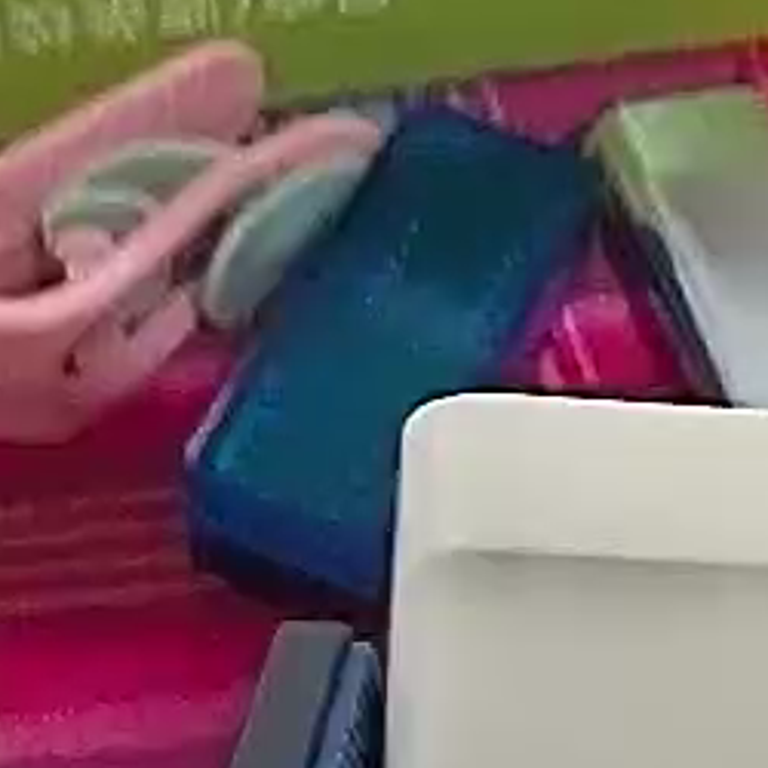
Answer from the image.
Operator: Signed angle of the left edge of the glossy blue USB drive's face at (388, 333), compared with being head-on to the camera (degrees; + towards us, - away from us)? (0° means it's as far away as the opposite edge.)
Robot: 4
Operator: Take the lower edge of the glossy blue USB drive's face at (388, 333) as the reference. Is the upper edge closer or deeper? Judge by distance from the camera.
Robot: deeper
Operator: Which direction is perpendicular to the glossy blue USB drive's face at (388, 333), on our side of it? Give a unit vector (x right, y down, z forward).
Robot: [0.05, -0.58, -0.81]
